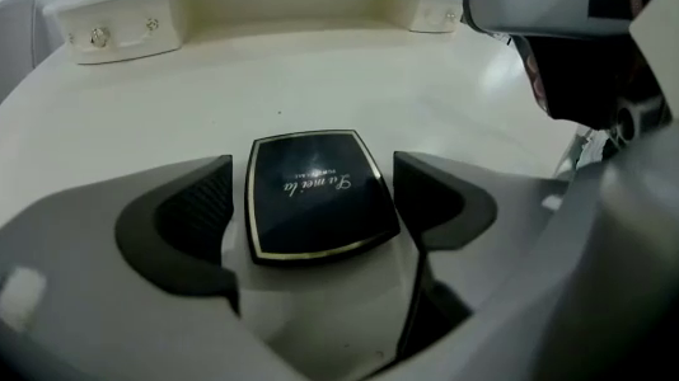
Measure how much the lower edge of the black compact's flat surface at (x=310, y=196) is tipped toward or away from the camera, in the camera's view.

19 degrees toward the camera

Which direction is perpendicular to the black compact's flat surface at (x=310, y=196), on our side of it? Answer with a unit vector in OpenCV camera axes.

x=0.15, y=-0.36, z=-0.92

